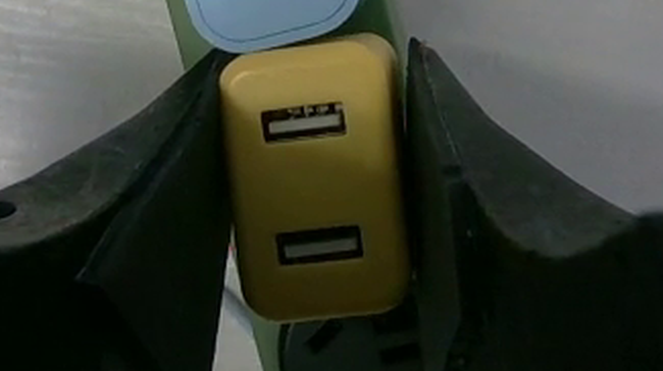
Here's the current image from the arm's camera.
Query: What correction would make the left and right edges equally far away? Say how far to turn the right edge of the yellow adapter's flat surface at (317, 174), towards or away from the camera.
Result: Turn it 1° towards the camera.
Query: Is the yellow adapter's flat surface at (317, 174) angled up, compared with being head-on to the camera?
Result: No.
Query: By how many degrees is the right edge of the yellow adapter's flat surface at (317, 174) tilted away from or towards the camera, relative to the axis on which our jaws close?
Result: 4° away from the camera.
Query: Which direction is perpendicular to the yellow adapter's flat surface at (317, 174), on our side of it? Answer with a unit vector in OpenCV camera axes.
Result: [0.03, 0.19, -0.98]
